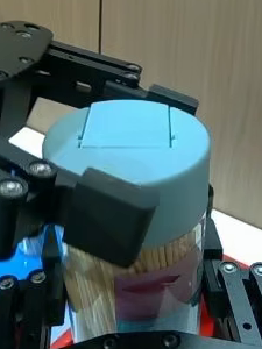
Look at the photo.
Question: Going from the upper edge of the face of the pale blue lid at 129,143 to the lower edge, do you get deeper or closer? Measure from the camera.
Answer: closer

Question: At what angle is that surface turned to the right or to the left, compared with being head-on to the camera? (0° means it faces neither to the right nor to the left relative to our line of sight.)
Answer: 1 degree right

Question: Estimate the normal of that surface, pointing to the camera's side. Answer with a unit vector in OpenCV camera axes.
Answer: x=0.01, y=-0.80, z=-0.60

